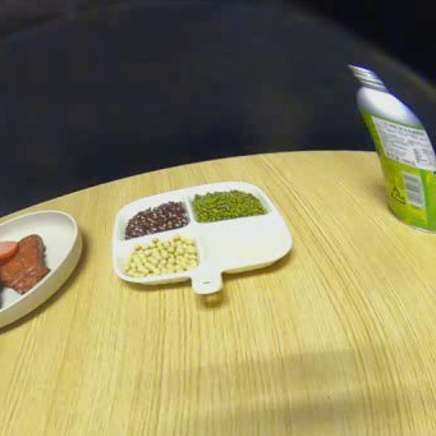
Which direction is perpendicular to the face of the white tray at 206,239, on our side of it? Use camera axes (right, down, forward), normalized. [-0.25, -0.82, -0.52]
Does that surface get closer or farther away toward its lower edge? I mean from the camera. Closer.
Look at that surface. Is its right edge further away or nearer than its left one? Nearer.
